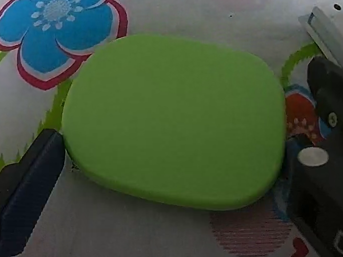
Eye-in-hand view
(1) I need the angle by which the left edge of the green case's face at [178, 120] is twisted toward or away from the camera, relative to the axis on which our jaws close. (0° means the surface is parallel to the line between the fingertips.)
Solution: away from the camera by 5°
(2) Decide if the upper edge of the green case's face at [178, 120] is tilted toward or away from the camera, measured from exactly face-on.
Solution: away from the camera
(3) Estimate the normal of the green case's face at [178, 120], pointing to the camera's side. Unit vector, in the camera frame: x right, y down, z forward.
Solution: [-0.07, -0.35, -0.93]
